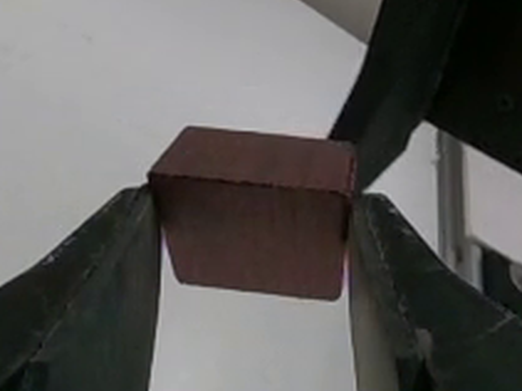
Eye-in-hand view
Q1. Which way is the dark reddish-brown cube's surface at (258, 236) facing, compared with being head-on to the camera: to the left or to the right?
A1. To the left.

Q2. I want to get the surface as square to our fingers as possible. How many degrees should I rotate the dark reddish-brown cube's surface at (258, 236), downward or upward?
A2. Turn it 3° downward.

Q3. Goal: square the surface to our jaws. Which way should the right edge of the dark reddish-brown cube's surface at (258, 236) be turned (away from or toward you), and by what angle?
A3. Turn it 7° away from me.

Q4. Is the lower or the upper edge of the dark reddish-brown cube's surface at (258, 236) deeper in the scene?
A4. The lower edge.

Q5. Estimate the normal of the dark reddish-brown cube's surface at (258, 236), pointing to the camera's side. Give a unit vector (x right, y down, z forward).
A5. x=-0.13, y=0.80, z=-0.59

